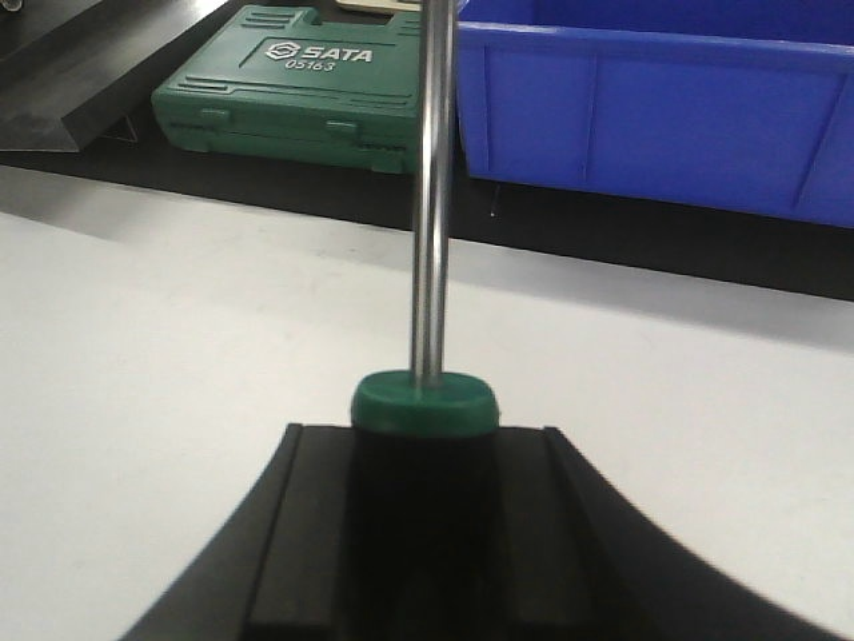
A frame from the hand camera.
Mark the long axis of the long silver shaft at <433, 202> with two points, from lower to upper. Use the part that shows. <427, 386> and <440, 0>
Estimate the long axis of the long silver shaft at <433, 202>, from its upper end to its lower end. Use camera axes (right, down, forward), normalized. [-0.03, 1.00, 0.07]
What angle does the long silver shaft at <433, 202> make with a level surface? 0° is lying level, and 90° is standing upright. 46 degrees.
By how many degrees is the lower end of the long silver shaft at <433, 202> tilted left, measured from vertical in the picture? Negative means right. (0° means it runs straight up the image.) 2
